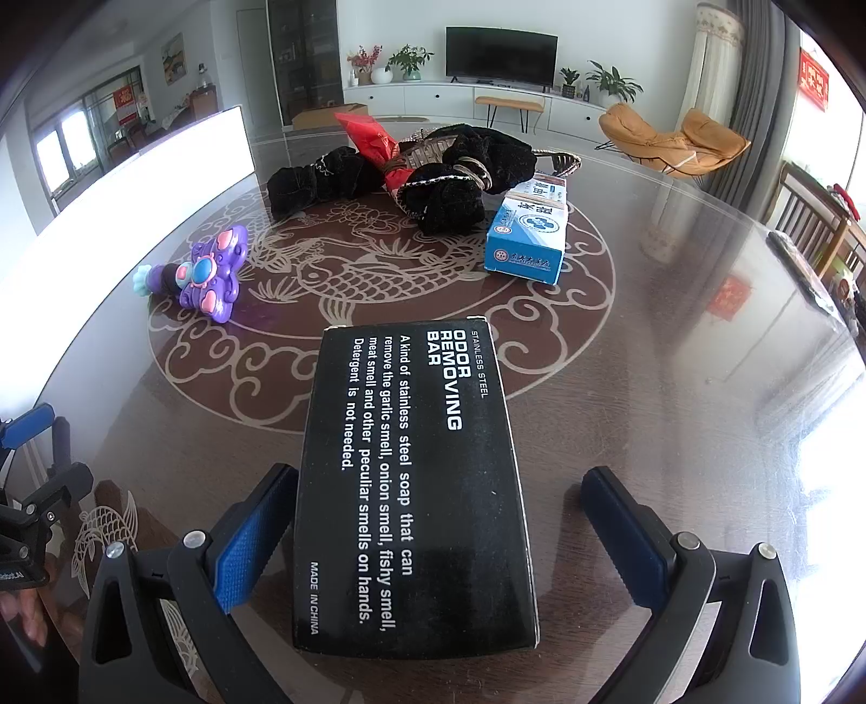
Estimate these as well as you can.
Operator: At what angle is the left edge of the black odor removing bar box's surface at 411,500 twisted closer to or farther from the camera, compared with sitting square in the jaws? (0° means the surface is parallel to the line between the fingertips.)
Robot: 1° farther from the camera
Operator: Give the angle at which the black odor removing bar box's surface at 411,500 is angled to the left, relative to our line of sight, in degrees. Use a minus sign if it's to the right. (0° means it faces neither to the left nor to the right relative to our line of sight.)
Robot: 6
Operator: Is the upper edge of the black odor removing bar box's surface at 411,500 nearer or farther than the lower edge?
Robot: farther
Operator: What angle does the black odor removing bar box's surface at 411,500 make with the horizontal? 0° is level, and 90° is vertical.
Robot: 1°
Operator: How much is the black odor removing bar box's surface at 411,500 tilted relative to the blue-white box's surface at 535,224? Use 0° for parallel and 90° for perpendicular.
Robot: 3°
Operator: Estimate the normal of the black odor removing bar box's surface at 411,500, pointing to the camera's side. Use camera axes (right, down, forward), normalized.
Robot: (-0.03, -0.63, -0.77)
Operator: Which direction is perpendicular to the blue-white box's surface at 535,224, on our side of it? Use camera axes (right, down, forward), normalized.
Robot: (-0.01, -0.67, -0.74)
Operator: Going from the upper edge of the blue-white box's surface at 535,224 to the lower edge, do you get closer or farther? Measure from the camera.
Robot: closer
